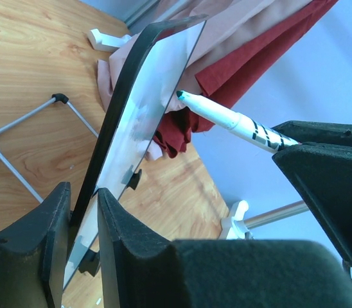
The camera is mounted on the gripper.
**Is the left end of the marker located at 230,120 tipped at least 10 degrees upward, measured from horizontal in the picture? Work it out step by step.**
Ends: left 176,93; right 293,151
Result: yes

